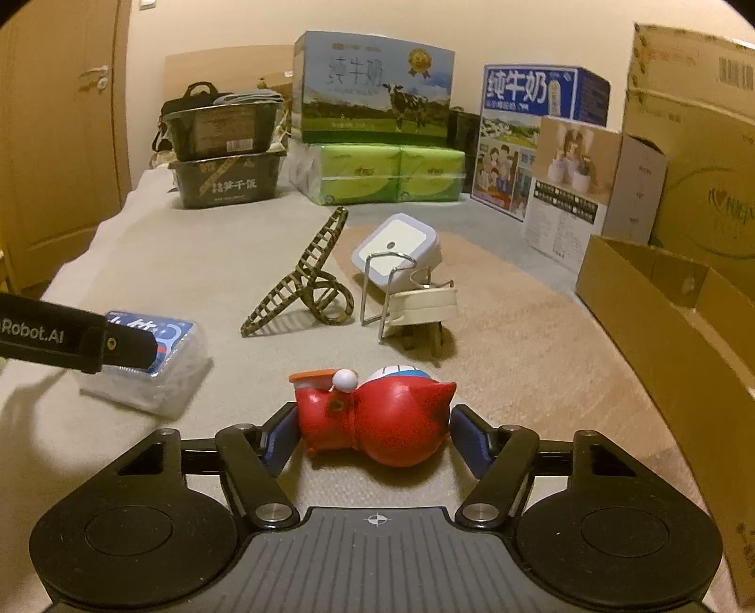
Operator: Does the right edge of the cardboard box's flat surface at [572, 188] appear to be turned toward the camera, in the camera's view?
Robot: yes
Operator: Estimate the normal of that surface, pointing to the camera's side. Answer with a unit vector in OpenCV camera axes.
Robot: x=-0.94, y=0.12, z=-0.33
